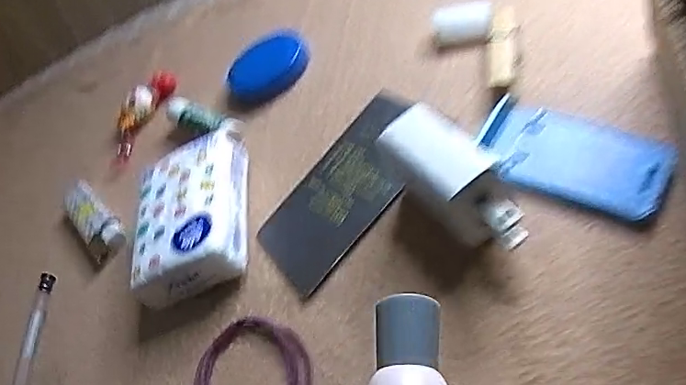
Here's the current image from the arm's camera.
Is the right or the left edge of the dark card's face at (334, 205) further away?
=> the left edge
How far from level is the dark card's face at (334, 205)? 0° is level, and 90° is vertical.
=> 1 degree
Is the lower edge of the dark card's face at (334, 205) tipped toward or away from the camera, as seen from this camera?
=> toward the camera
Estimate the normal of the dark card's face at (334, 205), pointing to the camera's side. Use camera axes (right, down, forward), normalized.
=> (-0.43, -0.56, -0.71)
